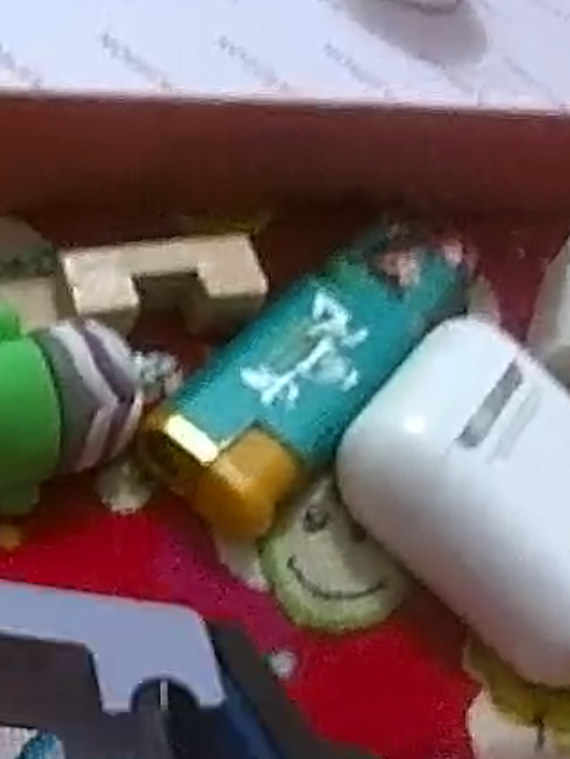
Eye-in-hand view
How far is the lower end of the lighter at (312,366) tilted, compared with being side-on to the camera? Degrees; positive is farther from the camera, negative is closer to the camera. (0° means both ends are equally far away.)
-45
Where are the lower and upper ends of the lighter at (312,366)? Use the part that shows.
(183,499) and (435,229)
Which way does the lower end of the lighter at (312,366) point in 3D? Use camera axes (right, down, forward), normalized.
x=-0.52, y=0.53, z=-0.67
